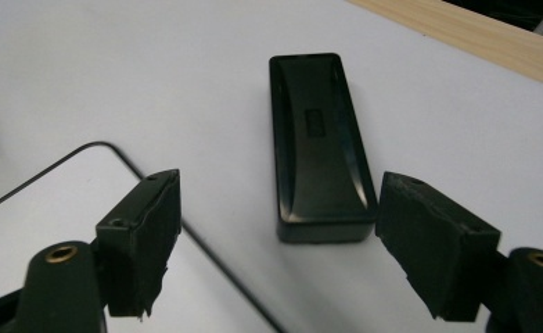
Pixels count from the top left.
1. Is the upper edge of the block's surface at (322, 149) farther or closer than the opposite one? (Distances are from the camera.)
farther
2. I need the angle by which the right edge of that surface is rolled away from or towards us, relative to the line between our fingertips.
towards by 5°
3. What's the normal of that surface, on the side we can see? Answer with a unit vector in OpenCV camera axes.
(-0.02, -0.52, -0.86)
